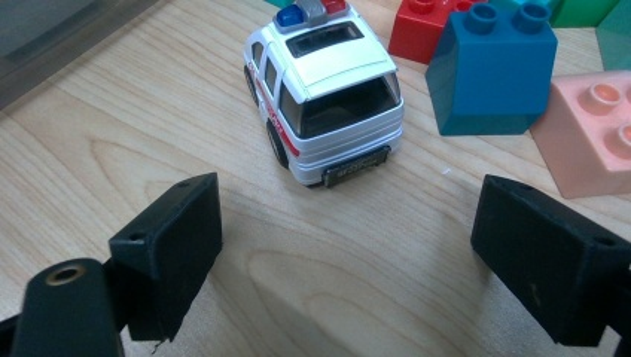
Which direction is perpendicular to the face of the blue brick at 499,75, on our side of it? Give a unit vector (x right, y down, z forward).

(-0.01, 0.30, -0.95)

